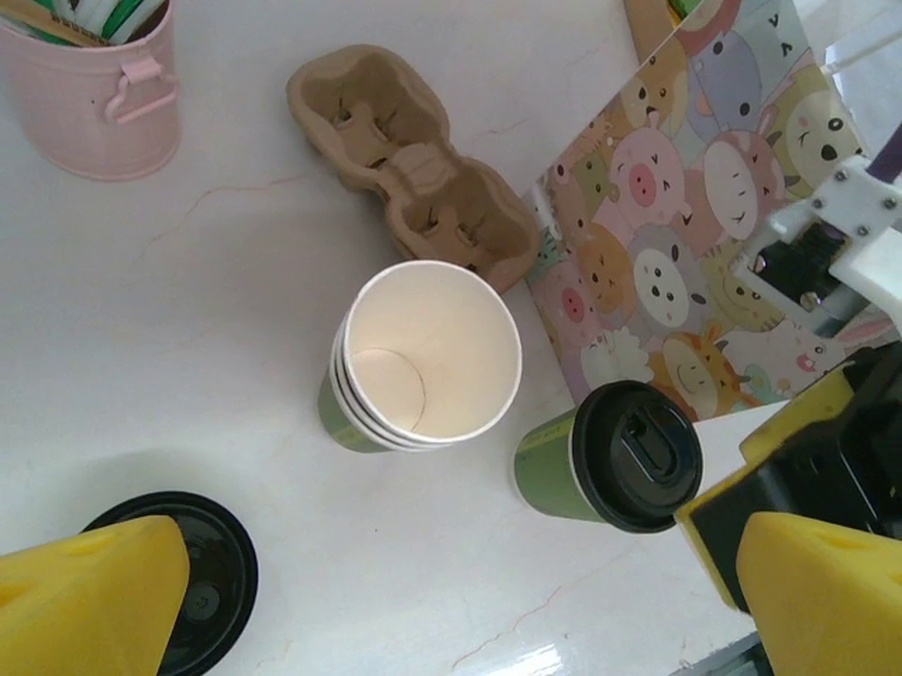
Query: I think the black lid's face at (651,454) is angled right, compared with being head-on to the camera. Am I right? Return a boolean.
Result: True
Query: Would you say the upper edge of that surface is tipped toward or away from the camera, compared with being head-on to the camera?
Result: Away.
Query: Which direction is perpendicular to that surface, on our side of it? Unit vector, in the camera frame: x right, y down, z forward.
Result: (0.41, -0.31, -0.86)
